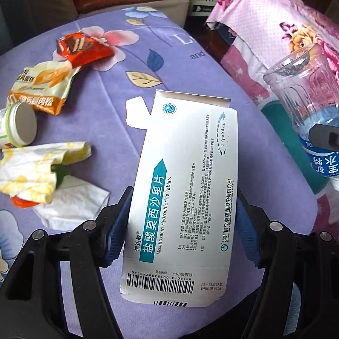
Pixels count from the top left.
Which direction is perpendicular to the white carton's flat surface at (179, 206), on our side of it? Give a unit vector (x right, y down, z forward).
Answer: (0.05, -0.30, -0.95)
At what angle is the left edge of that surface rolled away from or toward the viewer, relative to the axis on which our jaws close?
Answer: toward the viewer by 5 degrees
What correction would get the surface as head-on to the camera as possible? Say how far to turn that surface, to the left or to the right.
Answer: turn it to the left by 5 degrees
